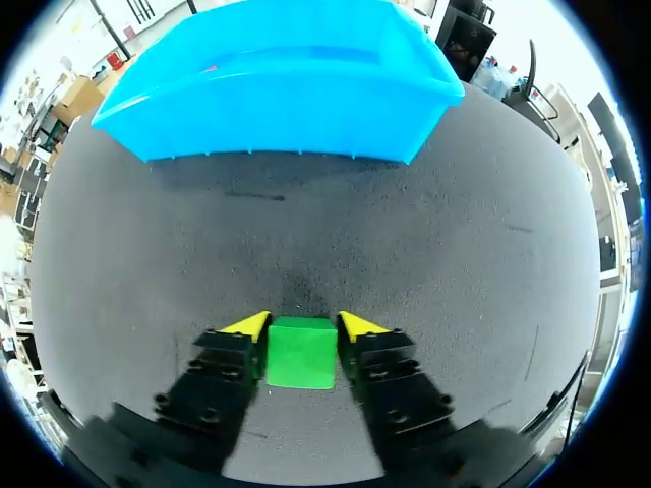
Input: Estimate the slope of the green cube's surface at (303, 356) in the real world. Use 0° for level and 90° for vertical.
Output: 3°
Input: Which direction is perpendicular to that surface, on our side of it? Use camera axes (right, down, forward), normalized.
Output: (0.07, -0.15, -0.99)
